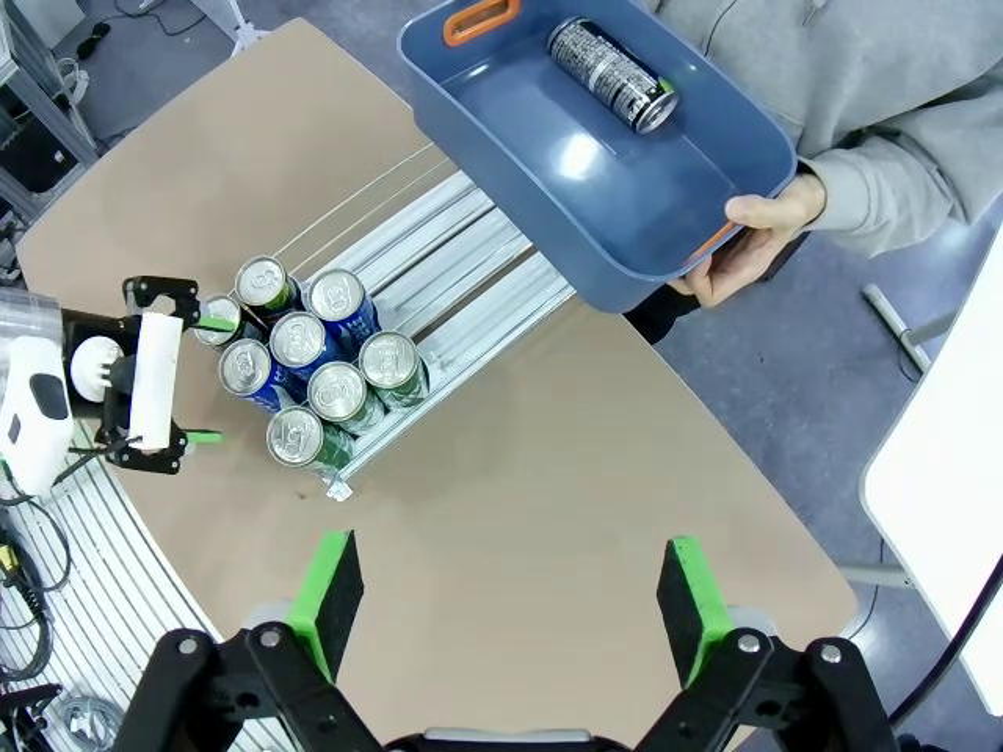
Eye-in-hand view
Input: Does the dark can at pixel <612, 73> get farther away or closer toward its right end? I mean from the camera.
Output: Closer
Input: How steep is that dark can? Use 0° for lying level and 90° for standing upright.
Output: 1°
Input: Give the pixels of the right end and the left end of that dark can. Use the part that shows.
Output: <665, 121> and <557, 27>
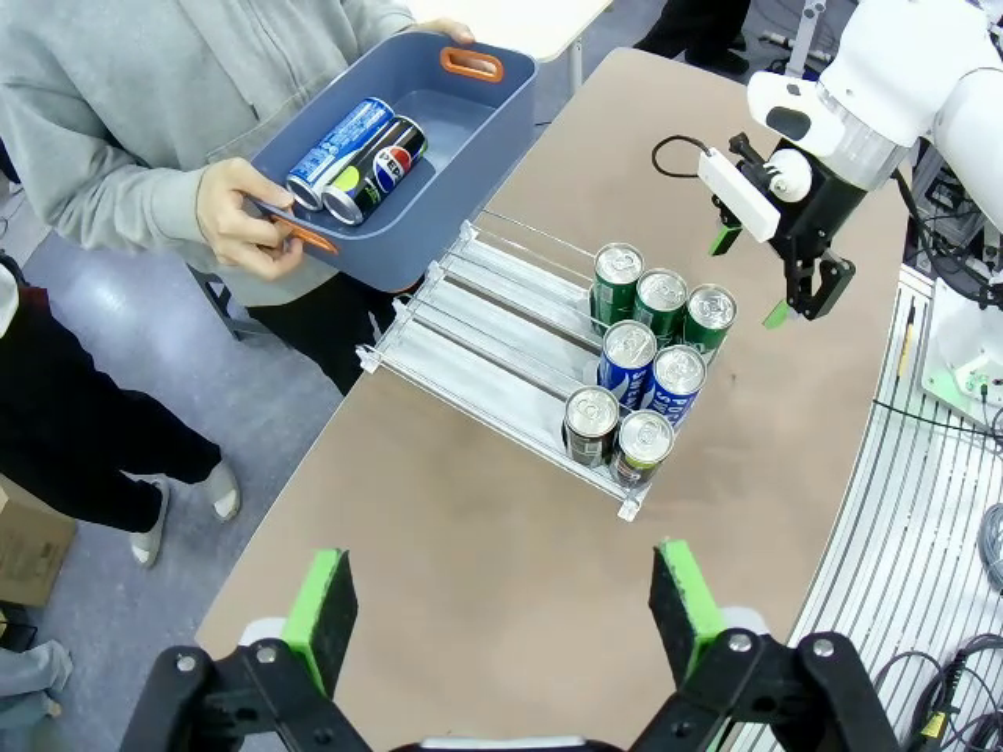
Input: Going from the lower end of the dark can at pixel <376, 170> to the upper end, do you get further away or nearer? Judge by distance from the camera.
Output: Further away
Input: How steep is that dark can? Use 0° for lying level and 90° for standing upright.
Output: 1°
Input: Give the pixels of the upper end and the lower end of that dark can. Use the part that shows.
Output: <418, 125> and <335, 217>
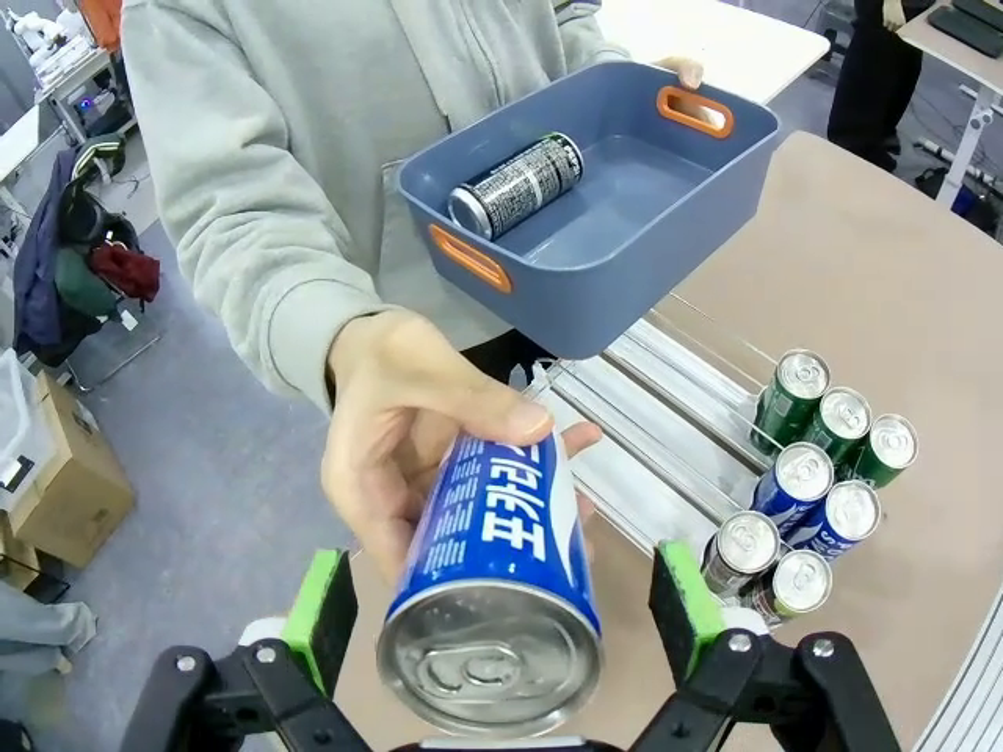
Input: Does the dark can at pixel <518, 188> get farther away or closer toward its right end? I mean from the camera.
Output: Farther away
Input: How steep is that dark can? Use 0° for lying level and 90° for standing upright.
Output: 4°
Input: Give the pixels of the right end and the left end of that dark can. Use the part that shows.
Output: <579, 150> and <457, 226>
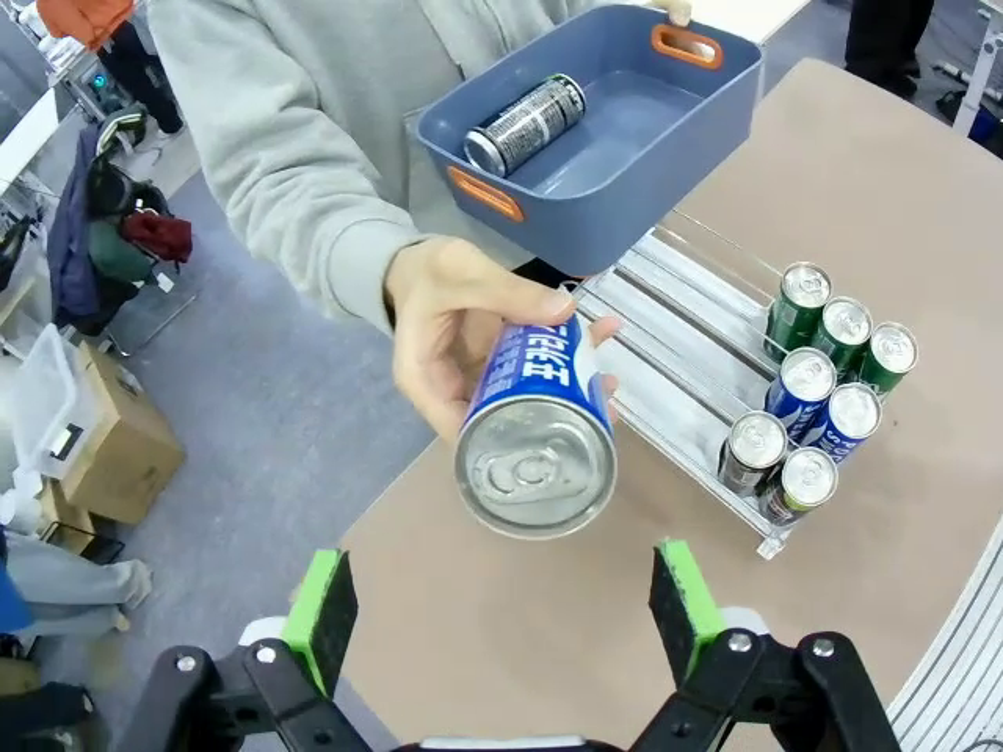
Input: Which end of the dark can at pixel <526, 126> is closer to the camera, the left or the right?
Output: The left end
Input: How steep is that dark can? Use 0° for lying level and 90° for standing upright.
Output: 5°
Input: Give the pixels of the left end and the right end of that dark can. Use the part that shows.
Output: <473, 166> and <580, 88>
